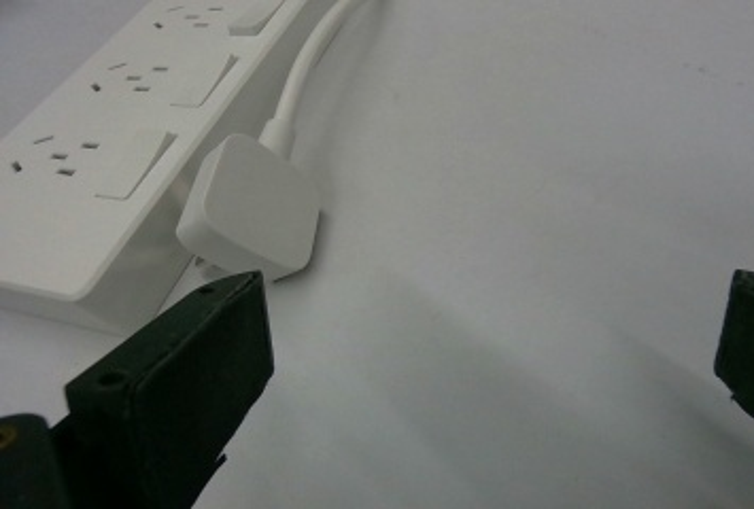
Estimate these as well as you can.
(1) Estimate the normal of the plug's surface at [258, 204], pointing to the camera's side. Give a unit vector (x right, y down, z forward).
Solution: (0.71, -0.27, -0.65)
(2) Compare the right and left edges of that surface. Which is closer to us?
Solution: left
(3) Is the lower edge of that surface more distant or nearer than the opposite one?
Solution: nearer
